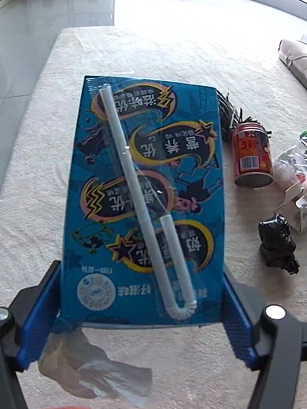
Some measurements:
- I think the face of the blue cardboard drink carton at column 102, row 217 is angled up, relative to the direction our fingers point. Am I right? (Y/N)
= Y
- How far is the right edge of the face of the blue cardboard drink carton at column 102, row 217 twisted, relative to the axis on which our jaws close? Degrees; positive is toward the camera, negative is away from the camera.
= -2
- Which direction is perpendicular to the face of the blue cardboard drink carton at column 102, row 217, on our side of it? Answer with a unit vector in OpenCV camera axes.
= [0.10, -0.15, -0.98]
